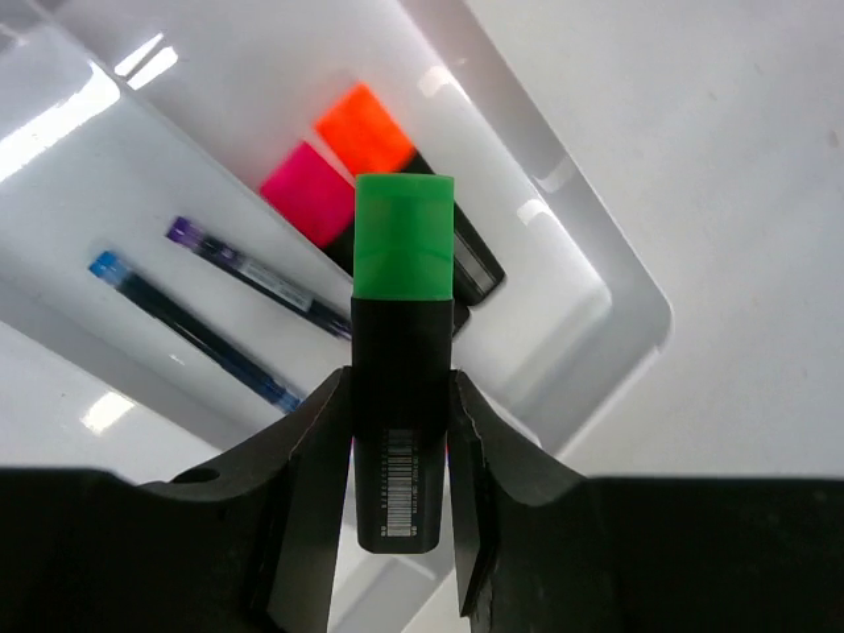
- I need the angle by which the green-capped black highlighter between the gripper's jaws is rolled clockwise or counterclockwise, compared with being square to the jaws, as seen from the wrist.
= 2° clockwise
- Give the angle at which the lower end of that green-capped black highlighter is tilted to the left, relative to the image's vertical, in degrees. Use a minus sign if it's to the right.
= 1
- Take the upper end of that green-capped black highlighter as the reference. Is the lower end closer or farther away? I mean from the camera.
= farther away
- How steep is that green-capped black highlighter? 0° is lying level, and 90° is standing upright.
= 3°
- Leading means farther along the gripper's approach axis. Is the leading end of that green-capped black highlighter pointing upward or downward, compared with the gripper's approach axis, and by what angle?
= 50° upward
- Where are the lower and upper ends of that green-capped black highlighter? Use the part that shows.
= column 395, row 553 and column 405, row 174
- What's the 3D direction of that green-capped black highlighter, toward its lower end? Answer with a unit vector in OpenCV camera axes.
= [-0.03, 0.98, 0.18]
